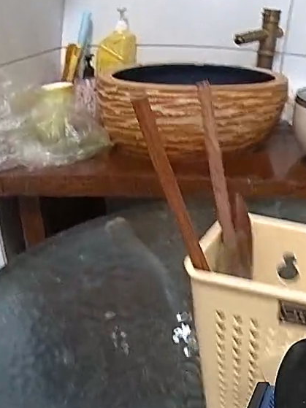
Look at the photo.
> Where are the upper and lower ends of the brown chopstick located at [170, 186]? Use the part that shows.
[140, 99] and [204, 272]
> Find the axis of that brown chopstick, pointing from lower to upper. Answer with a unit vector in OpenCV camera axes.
x=-0.38, y=-0.90, z=-0.23
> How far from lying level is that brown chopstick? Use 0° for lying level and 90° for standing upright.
68°
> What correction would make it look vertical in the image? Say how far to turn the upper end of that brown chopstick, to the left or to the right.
turn it 20° right
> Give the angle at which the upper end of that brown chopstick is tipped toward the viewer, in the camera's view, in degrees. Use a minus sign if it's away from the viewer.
13
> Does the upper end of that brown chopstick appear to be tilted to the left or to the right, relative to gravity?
left
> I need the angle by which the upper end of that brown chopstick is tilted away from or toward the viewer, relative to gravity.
9° away
